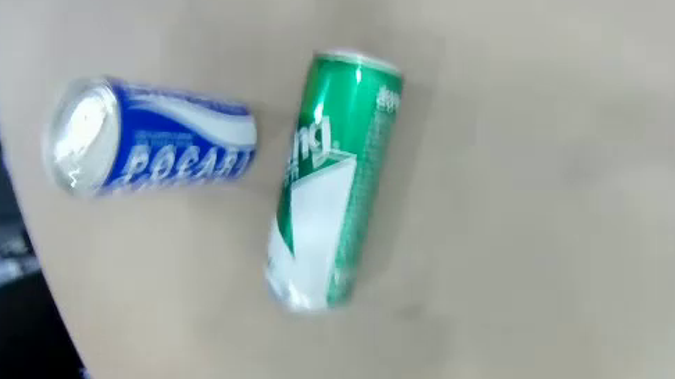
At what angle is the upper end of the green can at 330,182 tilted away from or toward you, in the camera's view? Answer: 7° toward
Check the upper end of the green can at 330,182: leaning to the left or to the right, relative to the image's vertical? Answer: right
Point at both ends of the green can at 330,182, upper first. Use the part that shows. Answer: 366,55 and 298,310
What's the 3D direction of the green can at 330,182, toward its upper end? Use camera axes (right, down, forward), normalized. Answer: x=0.25, y=-0.96, z=-0.12
